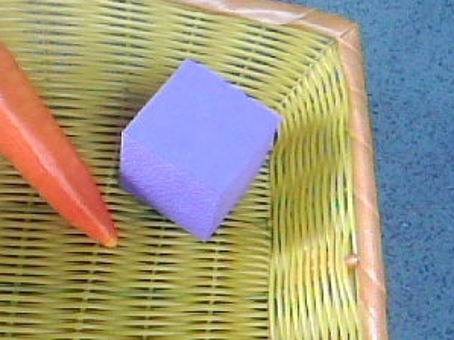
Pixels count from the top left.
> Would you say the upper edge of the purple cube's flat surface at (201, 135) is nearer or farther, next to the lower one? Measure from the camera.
farther
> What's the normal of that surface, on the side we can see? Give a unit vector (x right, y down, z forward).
(0.17, -0.47, -0.87)
